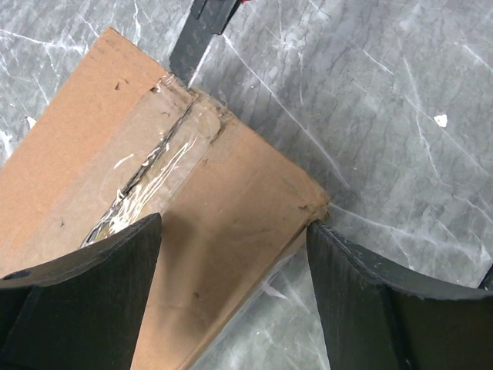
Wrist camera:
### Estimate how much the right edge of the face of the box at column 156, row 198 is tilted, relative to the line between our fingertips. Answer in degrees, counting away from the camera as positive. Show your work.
Normal (right, down, forward): x=-0.23, y=-0.12, z=-0.97
Line between the fingertips: x=1.00, y=0.01, z=0.00
Result: -13

